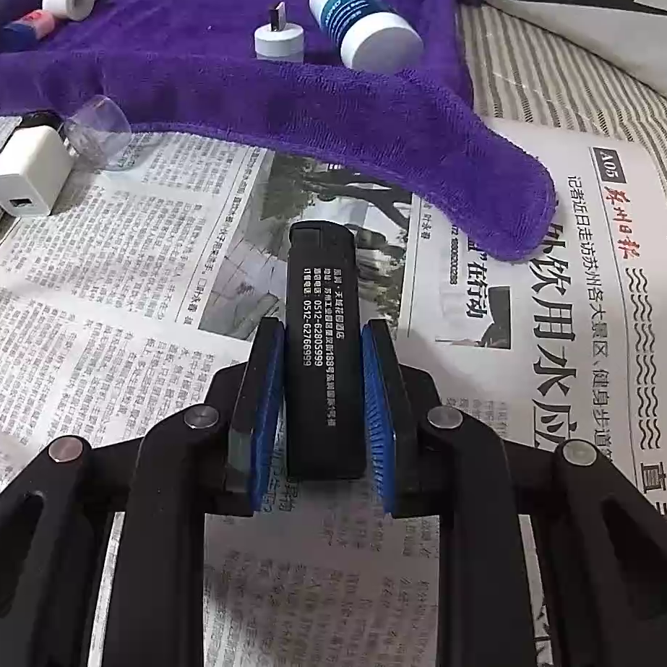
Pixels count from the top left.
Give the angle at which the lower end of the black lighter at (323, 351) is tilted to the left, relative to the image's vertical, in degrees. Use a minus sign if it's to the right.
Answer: -1
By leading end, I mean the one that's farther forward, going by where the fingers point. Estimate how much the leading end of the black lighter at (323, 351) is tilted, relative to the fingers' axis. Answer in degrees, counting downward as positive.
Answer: -37
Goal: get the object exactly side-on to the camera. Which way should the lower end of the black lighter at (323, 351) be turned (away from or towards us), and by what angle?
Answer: Turn it 23 deg away from us.
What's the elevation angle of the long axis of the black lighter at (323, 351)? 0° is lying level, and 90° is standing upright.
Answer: 2 deg.
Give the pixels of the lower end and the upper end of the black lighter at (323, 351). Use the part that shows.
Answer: (325, 481) and (322, 220)
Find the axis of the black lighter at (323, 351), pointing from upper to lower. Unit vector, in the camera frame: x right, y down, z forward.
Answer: [0.02, 0.92, -0.39]
